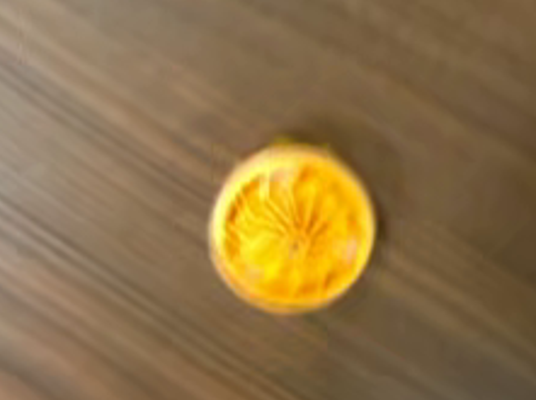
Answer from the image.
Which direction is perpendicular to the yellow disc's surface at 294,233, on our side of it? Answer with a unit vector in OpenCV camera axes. x=0.02, y=0.28, z=-0.96
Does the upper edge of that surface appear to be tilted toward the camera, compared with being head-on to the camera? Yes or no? yes
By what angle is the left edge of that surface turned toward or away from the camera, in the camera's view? 3° toward the camera
